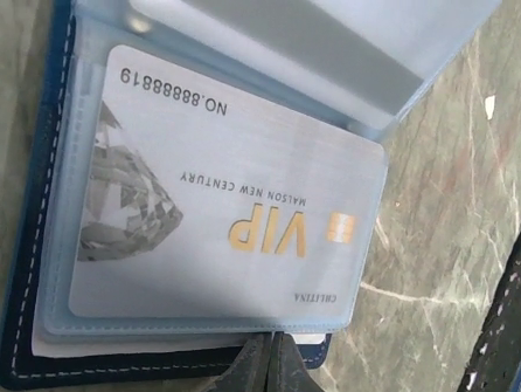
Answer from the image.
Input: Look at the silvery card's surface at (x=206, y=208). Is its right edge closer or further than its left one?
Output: further
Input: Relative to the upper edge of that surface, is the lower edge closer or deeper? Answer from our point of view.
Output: deeper
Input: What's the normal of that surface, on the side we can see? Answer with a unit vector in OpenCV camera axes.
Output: x=0.59, y=0.17, z=-0.79
